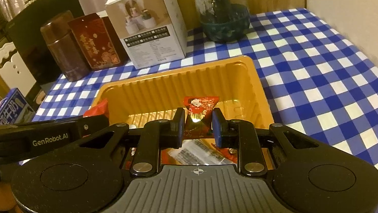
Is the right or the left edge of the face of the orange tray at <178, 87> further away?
left
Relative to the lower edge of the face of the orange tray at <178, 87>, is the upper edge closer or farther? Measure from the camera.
closer
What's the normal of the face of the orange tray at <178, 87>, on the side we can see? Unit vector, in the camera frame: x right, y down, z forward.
x=-0.13, y=0.55, z=-0.82
